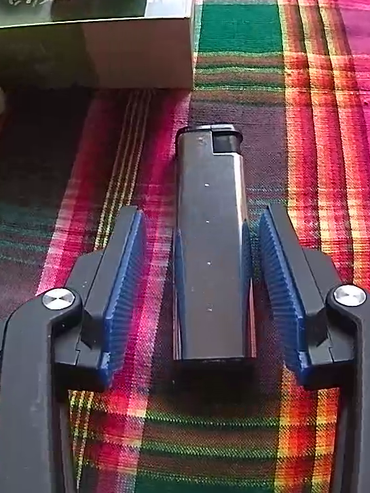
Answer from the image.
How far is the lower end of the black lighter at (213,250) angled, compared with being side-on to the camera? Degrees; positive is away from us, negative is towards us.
-22
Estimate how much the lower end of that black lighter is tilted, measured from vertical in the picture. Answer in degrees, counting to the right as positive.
2
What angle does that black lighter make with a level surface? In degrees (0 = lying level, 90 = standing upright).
0 deg
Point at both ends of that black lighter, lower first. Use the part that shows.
(216,375) and (208,124)
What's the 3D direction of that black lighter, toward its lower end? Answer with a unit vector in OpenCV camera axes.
[0.00, 0.94, -0.35]
